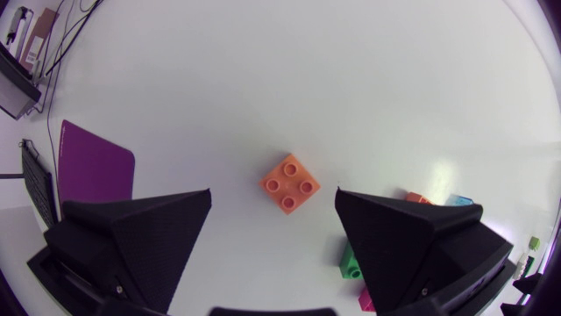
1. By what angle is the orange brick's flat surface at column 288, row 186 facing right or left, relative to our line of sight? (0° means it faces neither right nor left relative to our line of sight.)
1 degree left
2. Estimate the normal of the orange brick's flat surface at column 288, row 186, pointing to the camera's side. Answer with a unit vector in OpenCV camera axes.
(-0.06, 0.02, -1.00)
